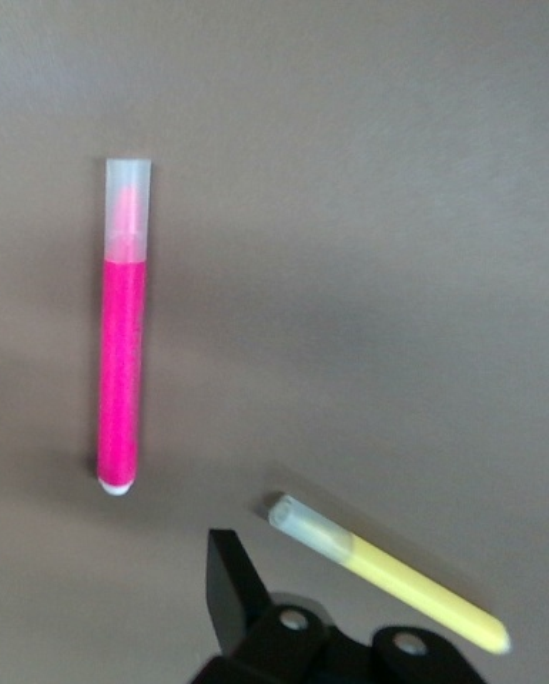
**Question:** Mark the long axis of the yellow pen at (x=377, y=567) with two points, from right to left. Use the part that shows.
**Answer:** (x=511, y=647) and (x=272, y=505)

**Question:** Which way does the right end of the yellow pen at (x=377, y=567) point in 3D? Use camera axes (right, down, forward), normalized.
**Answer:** x=0.74, y=0.52, z=0.43

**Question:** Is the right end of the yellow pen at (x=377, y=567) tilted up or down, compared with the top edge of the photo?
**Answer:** Down.

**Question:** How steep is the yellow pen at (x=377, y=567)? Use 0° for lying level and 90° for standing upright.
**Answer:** 1°.

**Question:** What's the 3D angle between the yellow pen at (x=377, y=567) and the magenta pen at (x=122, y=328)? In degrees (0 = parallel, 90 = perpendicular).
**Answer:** 58°.

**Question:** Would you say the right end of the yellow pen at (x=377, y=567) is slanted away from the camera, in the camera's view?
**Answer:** Yes.

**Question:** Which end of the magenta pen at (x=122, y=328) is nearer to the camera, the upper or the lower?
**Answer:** The upper end.

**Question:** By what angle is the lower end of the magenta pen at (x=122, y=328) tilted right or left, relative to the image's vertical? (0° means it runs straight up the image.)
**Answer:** 2° left.

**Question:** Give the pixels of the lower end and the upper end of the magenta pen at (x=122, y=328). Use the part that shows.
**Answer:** (x=115, y=495) and (x=128, y=159)

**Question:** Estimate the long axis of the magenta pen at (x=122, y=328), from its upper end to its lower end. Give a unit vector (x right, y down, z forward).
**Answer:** x=-0.13, y=0.94, z=0.31

